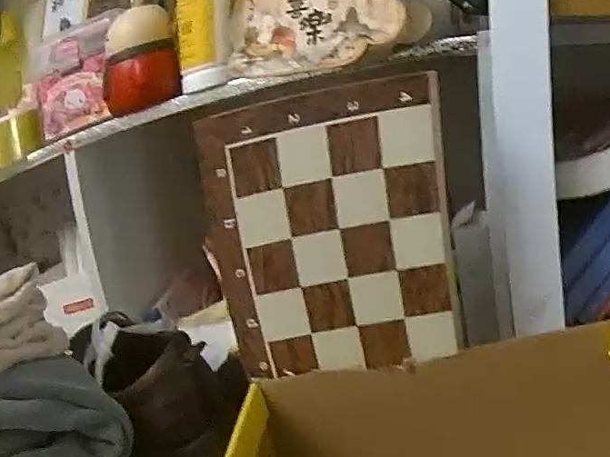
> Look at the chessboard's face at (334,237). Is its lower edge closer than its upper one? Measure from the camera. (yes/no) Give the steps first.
Normal (right, down, forward): [-0.25, 0.24, -0.94]
Result: no
